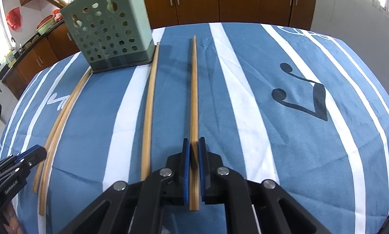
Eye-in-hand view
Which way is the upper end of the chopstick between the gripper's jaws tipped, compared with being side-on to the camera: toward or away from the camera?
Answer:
away from the camera
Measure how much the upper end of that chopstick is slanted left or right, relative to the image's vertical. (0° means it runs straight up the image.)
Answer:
0 deg
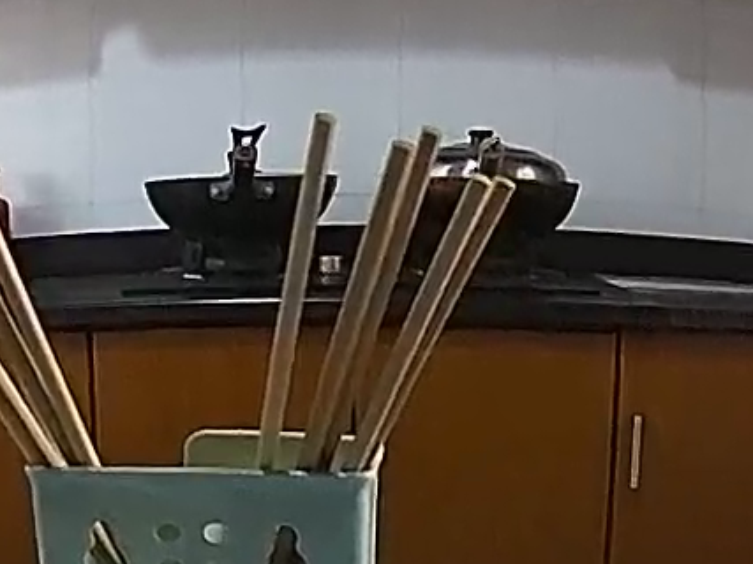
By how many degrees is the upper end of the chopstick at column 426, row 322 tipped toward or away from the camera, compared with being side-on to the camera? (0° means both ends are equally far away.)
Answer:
toward the camera by 23 deg
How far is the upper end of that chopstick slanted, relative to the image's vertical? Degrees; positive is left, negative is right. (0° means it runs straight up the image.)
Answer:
-26
